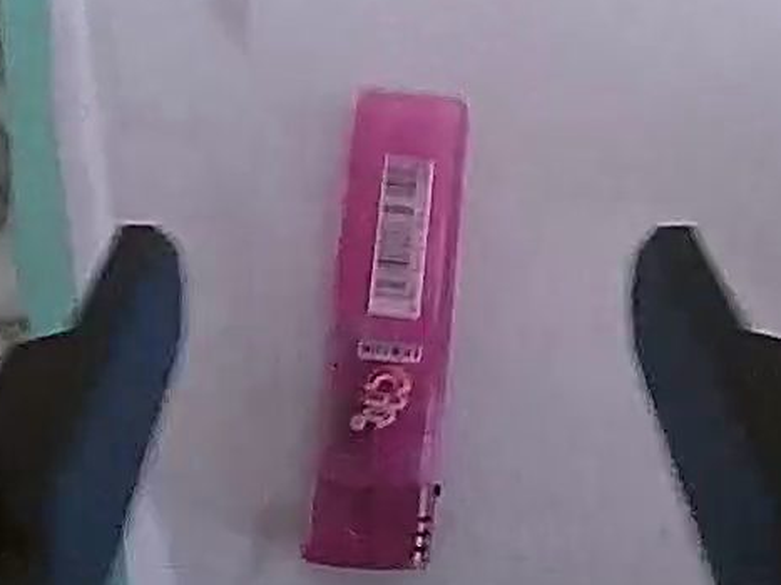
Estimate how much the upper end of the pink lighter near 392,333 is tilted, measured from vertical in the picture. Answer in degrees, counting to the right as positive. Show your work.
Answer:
Ends: upper 411,91; lower 371,572
Result: 5
